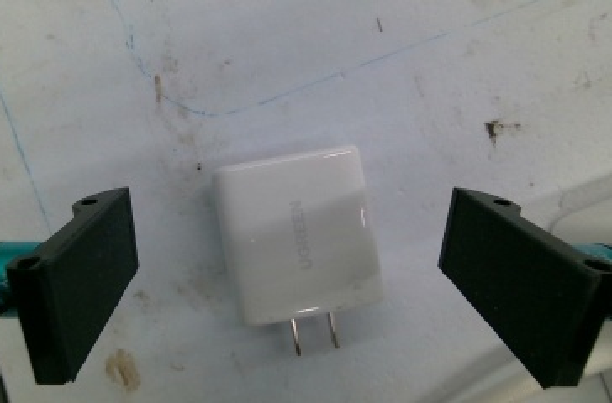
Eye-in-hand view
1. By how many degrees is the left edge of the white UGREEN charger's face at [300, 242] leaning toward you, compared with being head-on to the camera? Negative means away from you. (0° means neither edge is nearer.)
7
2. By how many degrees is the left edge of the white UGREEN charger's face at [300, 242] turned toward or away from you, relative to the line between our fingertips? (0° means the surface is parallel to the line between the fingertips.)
0 deg
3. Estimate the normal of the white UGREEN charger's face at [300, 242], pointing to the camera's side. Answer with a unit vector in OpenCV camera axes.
[0.14, -0.03, -0.99]
